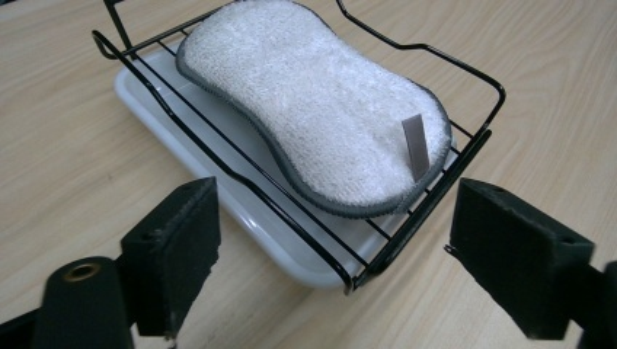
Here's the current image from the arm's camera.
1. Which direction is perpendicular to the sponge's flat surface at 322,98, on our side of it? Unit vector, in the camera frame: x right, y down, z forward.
(0.06, -0.46, -0.89)
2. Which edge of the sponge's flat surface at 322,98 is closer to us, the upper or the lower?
Lower
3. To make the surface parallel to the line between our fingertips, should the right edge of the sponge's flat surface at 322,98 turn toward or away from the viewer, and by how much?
Turn it 3 degrees toward the viewer
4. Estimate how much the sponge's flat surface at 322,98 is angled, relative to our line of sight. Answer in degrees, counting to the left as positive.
-7
